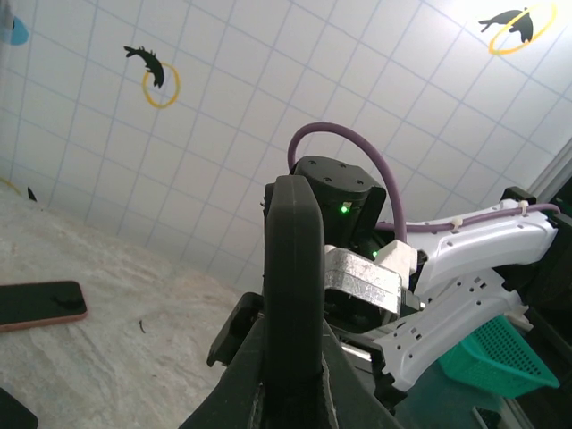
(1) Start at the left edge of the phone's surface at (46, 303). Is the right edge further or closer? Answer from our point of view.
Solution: Further.
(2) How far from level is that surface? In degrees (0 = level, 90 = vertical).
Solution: 1°.
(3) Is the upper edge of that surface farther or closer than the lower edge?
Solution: Farther.
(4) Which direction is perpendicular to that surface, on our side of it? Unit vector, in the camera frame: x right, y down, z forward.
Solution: (0.46, -0.80, -0.38)
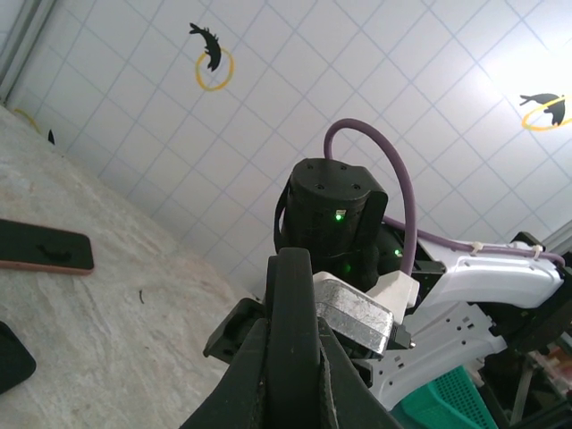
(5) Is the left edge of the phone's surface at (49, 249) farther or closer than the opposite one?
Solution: Closer.
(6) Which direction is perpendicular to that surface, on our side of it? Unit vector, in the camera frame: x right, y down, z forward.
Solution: (0.67, -0.67, -0.33)
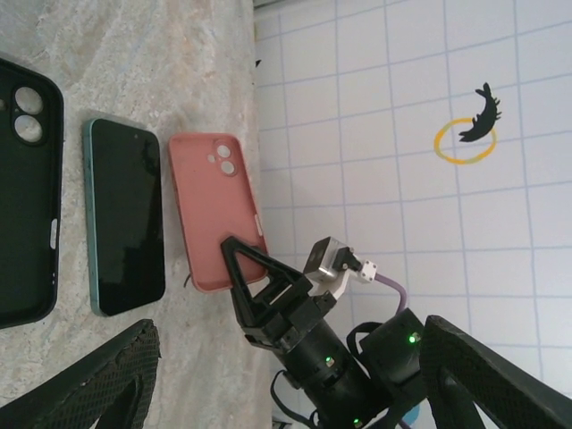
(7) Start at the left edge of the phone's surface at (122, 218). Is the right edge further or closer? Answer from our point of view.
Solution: Further.
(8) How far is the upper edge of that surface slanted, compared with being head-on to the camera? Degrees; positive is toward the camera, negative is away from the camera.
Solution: -3
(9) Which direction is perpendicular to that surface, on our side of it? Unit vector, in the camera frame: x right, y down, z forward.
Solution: (0.93, -0.04, -0.36)
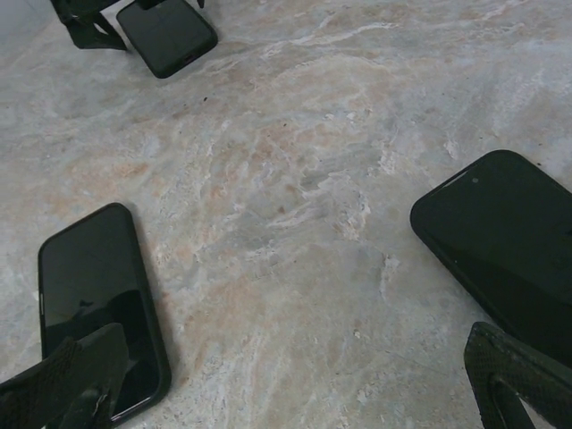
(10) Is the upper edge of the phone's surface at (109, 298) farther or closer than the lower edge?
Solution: Farther.
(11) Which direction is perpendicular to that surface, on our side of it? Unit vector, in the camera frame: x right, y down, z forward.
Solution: (-0.25, -0.47, -0.85)
